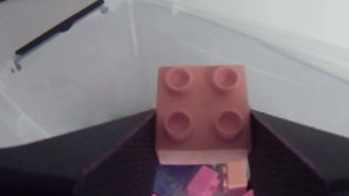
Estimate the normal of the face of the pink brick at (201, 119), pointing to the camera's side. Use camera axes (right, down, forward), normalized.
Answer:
[-0.16, -0.29, -0.94]
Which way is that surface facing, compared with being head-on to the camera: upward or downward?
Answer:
up
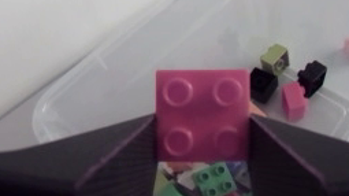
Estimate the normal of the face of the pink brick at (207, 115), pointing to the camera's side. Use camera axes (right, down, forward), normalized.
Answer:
[-0.08, 0.05, -1.00]
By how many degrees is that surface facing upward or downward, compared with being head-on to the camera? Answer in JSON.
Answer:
{"direction": "down", "degrees": 6}
